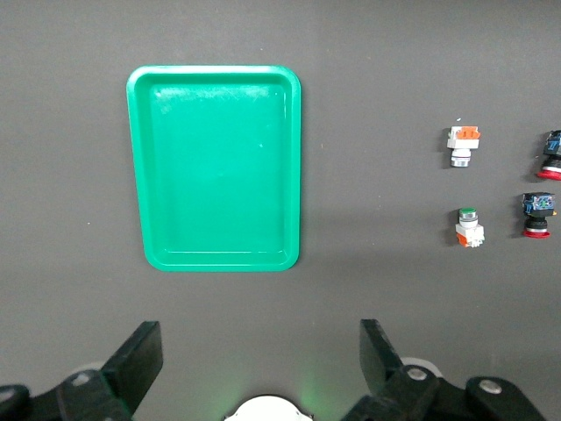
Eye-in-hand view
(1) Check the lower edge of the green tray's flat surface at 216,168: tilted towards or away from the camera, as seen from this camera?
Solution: Away.
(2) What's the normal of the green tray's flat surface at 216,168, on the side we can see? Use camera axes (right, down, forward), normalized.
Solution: (0.00, 0.26, -0.97)
